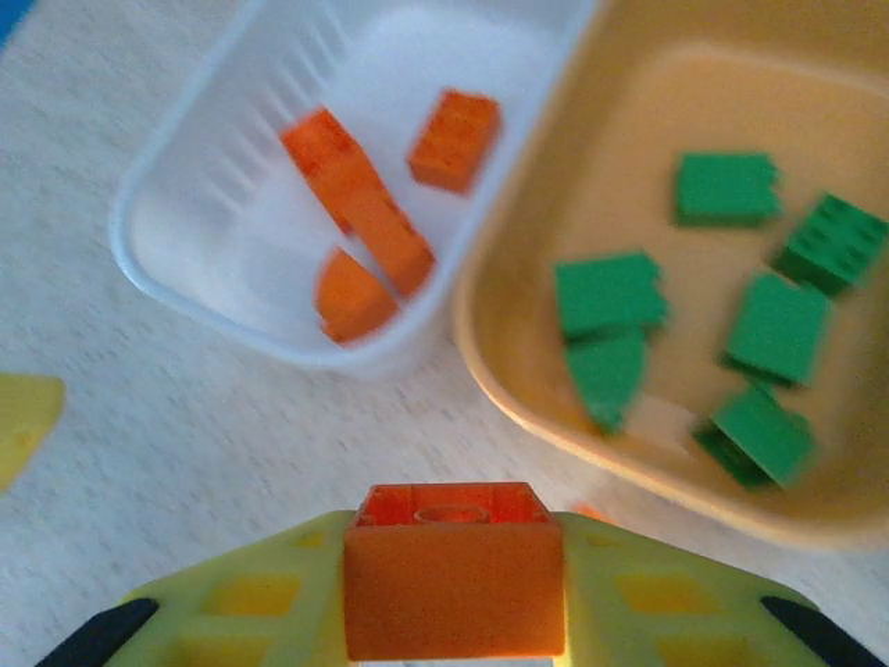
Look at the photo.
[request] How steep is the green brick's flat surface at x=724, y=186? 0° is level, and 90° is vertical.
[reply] 0 degrees.
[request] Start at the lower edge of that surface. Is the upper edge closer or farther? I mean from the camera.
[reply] Farther.
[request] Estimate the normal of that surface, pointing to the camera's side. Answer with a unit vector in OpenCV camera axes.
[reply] [-0.20, -0.32, -0.93]
